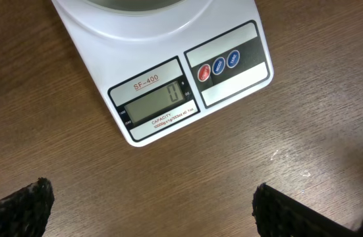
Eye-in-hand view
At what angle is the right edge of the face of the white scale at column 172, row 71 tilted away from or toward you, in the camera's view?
away by 12°

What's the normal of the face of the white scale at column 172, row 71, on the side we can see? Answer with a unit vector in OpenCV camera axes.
(0.24, 0.27, -0.93)

